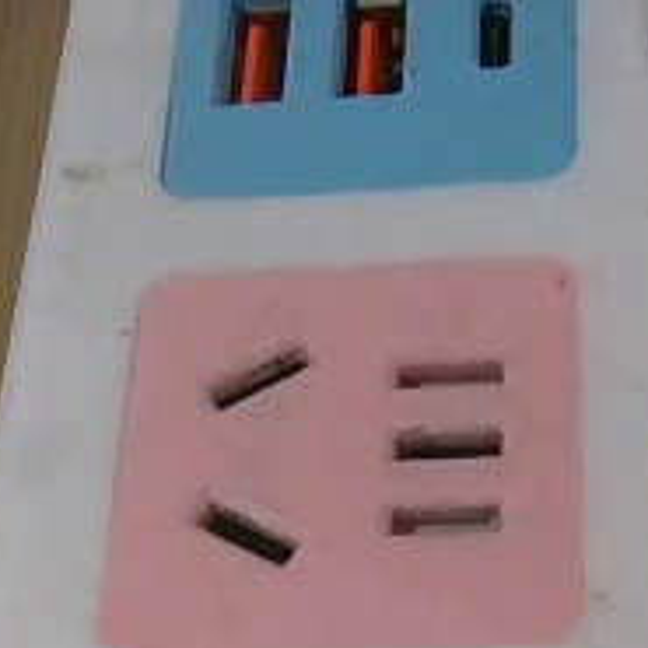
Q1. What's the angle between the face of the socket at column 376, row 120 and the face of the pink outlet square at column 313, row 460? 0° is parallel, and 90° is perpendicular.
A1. 0 deg

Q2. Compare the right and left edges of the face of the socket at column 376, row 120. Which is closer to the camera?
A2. right

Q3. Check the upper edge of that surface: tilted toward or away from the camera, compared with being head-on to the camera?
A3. away

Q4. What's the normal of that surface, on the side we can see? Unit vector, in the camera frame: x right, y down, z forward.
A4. (-0.18, -0.66, -0.73)

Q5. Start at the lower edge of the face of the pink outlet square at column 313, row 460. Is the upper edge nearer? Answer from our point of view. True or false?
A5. false

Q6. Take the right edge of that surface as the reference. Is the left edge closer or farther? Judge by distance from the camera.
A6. farther

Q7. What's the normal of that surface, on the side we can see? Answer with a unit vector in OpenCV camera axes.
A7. (-0.18, -0.67, -0.72)

